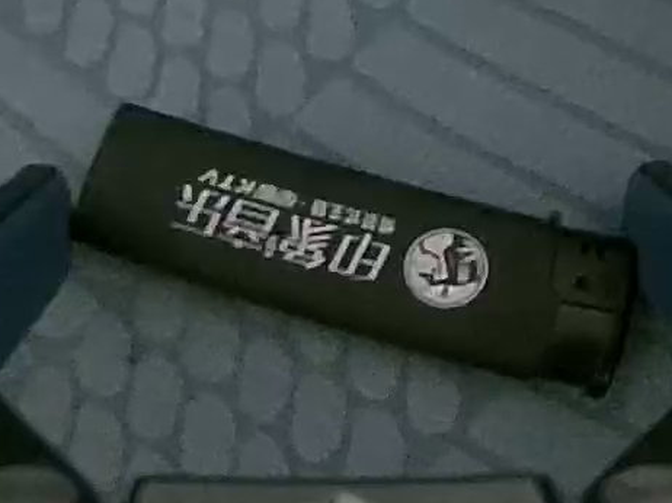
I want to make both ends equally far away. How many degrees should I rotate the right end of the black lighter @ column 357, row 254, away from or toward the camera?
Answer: turn it away from the camera by 6 deg
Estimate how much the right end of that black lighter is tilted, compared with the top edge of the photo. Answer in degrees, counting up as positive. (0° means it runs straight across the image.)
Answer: -16
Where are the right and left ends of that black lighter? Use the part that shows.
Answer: column 628, row 327 and column 89, row 167
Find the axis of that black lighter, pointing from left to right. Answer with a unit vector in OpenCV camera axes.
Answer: [0.95, 0.29, -0.11]
